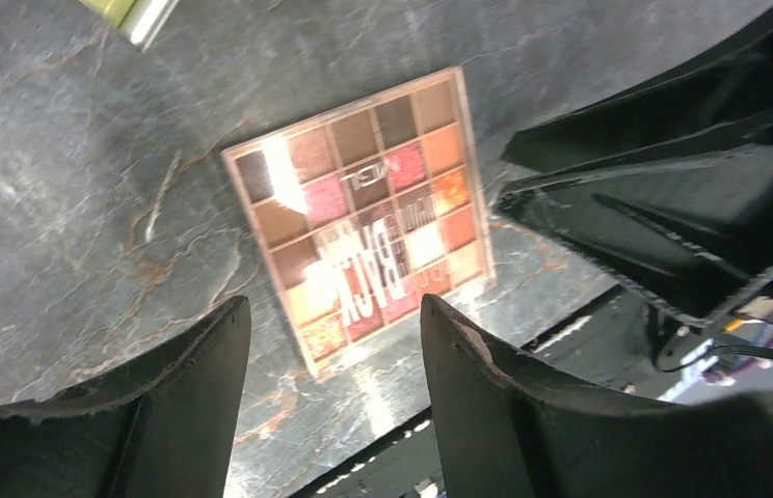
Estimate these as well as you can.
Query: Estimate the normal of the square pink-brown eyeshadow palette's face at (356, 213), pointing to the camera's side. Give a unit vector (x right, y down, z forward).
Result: x=0.49, y=0.28, z=-0.83
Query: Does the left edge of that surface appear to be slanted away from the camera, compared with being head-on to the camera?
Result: No.
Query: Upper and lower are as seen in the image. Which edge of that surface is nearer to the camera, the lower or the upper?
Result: The upper edge.
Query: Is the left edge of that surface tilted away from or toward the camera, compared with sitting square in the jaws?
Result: Toward the camera.
